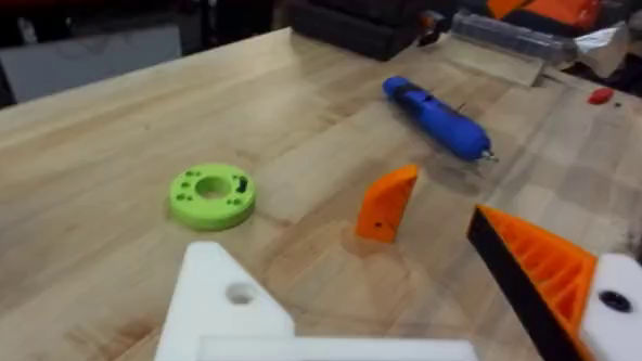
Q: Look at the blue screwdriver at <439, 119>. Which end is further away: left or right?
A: left
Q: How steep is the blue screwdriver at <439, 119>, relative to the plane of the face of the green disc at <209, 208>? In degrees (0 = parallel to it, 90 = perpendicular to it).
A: 0 degrees
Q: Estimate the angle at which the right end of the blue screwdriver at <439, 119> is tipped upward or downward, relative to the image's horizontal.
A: down by 38 degrees
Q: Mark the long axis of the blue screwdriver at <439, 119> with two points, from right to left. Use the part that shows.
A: <493, 162> and <387, 78>
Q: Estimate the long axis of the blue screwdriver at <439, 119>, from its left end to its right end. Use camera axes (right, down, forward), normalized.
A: [0.45, 0.61, -0.65]
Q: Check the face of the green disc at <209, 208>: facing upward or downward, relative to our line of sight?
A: up
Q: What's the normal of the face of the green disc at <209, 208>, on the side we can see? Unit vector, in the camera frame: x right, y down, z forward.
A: [0.13, -0.77, -0.63]
